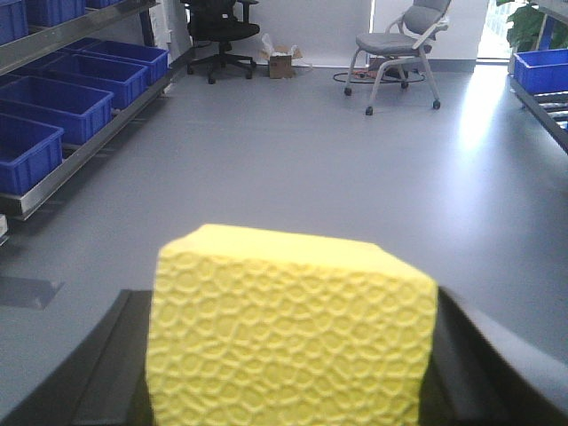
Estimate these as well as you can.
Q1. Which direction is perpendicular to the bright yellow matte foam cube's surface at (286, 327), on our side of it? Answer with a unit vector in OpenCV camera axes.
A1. (0.08, 0.32, -0.94)

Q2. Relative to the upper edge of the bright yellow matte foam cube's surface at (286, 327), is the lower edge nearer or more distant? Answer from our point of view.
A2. More distant

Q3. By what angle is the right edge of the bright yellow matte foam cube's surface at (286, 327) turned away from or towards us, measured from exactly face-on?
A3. Away by 6 degrees

